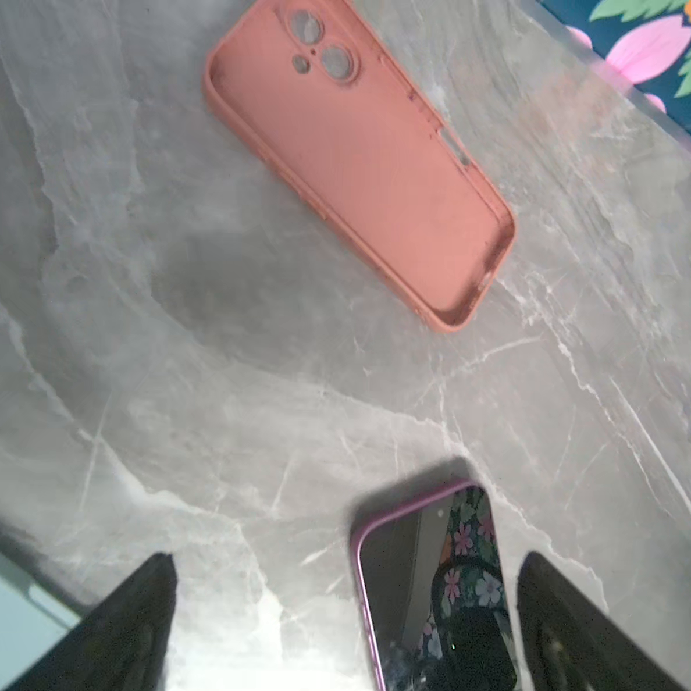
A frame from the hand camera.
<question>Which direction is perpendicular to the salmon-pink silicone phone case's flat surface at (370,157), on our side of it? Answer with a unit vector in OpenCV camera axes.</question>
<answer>[0.36, -0.05, -0.93]</answer>
